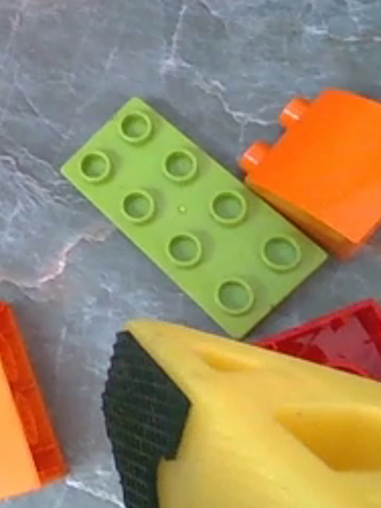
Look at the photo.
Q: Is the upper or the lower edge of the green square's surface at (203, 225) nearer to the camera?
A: The lower edge
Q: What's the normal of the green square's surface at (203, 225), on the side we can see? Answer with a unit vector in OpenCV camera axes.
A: [-0.08, -0.15, -0.99]
